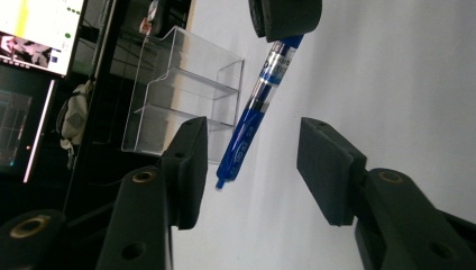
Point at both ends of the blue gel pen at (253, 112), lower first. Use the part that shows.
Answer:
(219, 189) and (291, 30)
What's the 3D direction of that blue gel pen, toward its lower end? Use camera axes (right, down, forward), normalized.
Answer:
[-0.38, 0.85, 0.37]
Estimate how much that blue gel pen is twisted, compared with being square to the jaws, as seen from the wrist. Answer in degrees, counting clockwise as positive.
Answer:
22
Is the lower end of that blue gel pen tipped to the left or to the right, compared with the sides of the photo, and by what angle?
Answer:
to the left by 24°
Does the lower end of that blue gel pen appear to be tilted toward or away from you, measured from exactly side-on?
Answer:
away from me
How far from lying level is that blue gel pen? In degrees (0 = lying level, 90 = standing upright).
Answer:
4°
